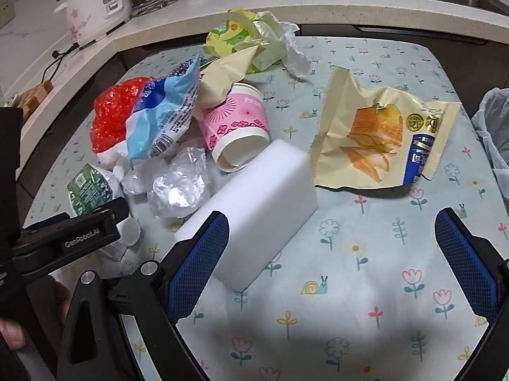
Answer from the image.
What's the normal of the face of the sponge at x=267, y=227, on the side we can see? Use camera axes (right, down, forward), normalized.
x=0.66, y=0.47, z=-0.59
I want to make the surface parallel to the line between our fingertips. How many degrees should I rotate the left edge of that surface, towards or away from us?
turn it 54° away from us
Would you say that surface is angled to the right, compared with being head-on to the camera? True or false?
true
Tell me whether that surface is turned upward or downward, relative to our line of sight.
downward
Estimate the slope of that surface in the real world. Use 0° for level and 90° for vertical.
88°
